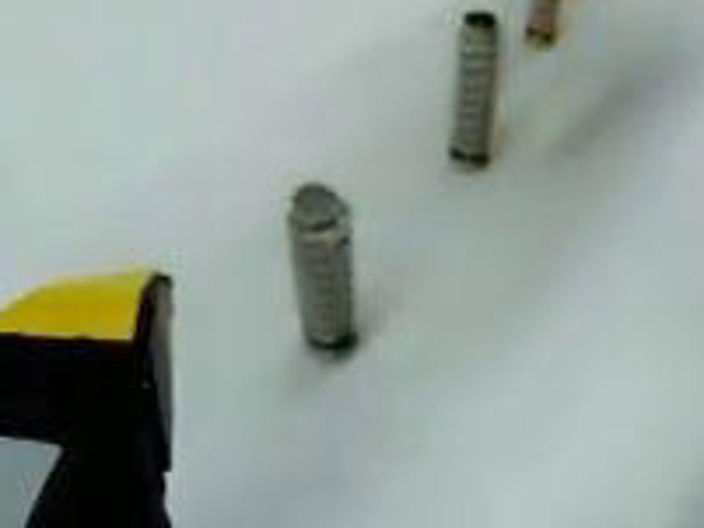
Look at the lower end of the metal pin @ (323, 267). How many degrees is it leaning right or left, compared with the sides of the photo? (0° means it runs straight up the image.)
6 degrees right
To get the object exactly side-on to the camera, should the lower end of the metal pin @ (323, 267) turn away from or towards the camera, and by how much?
turn it 52 degrees towards the camera
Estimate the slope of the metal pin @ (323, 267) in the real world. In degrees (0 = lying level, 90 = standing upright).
88 degrees
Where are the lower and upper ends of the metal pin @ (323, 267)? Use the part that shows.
(332, 351) and (315, 183)
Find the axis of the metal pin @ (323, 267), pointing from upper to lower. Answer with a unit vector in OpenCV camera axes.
x=0.02, y=0.64, z=0.77
